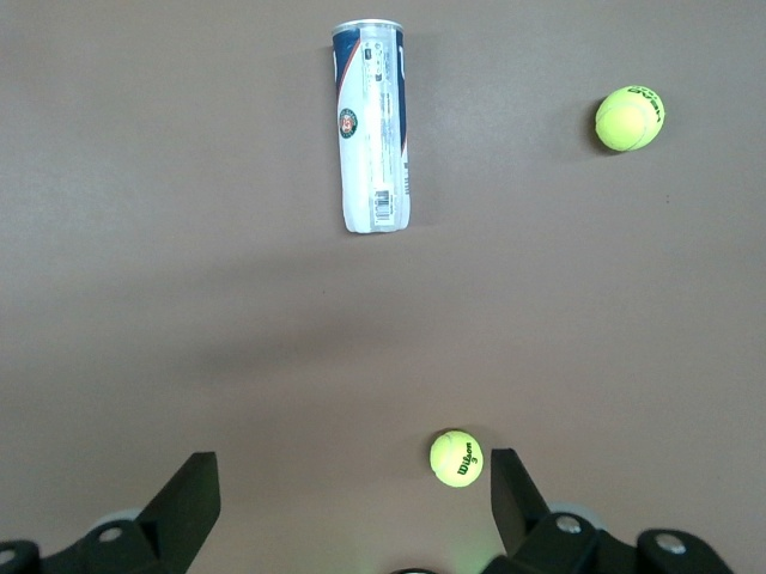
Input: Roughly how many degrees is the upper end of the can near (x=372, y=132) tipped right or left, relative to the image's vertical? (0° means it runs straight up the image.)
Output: 3° left
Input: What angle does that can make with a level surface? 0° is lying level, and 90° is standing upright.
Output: 0°
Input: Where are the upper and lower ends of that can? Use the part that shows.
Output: (x=367, y=20) and (x=377, y=232)
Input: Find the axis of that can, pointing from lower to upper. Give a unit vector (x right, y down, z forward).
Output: x=-0.04, y=-0.97, z=-0.24
